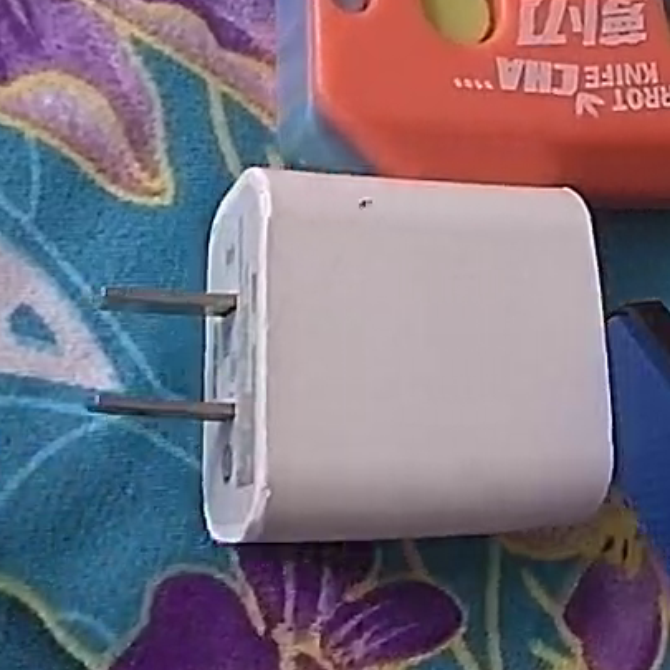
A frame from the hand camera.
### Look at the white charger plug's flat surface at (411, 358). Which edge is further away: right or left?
The right edge.

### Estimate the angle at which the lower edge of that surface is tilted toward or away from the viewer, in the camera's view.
9° toward the viewer.

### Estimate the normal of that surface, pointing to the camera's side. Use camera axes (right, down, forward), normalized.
[0.31, -0.16, -0.94]

